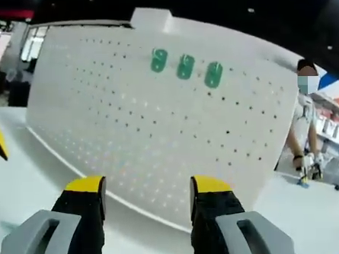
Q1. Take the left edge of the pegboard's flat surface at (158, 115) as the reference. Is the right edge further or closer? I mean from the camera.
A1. closer

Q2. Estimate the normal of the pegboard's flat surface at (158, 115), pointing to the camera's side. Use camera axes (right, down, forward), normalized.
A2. x=-0.24, y=0.10, z=-0.97

